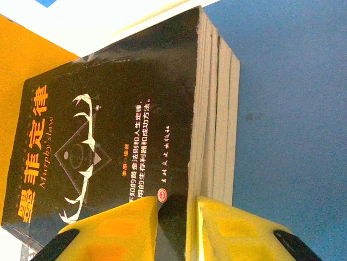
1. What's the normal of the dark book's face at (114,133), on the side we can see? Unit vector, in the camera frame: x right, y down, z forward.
(-0.60, -0.14, -0.79)
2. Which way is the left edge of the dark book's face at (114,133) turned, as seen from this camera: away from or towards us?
away from us
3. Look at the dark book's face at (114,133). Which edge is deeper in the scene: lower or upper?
the upper edge
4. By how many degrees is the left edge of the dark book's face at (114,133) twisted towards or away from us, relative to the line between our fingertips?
37 degrees away from us
